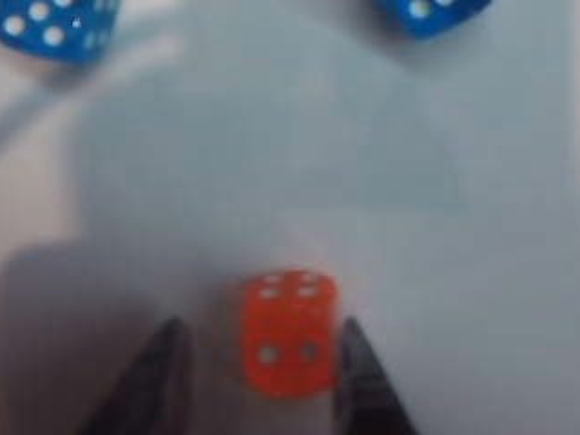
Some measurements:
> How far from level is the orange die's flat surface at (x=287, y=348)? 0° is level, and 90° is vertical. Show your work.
Normal (right, down, forward): [-0.11, 0.22, -0.97]
Up: [-0.08, 0.27, -0.96]
Result: 4 degrees.
